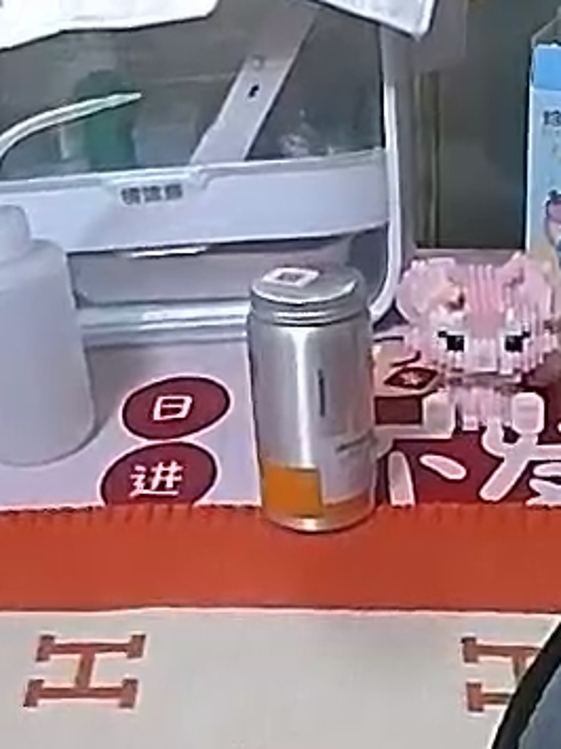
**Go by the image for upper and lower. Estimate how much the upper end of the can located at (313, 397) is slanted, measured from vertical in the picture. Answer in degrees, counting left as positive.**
6

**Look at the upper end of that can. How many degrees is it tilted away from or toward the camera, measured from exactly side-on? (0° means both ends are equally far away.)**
toward by 23 degrees

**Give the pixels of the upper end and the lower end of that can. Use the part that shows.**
(299, 265) and (327, 530)

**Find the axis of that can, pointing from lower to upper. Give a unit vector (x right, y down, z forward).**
[-0.11, -0.92, -0.37]

